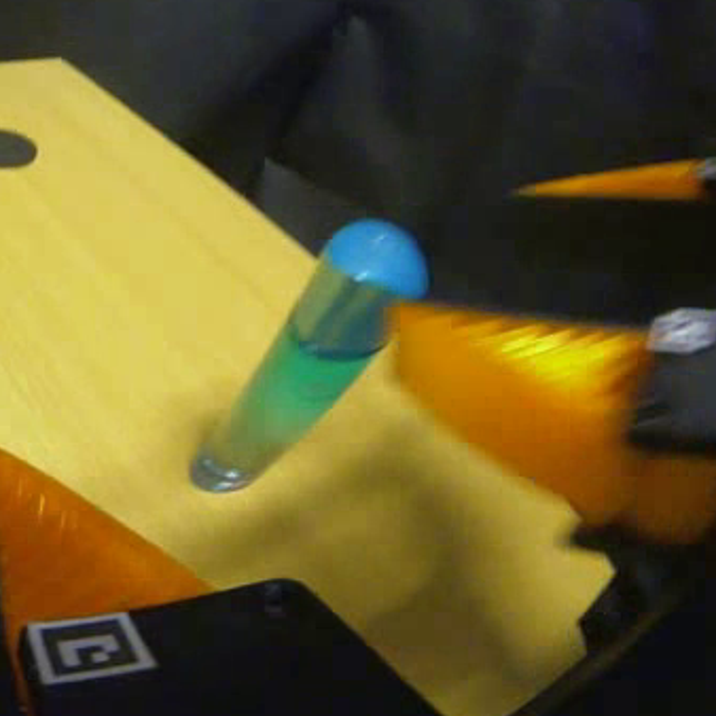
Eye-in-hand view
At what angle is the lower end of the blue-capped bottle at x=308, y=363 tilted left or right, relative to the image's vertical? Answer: 36 degrees left
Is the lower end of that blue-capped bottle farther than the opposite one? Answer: yep
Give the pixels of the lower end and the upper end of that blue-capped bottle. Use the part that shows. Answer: x=204, y=490 and x=394, y=226
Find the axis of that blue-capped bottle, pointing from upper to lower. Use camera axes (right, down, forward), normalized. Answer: x=-0.45, y=0.66, z=0.61
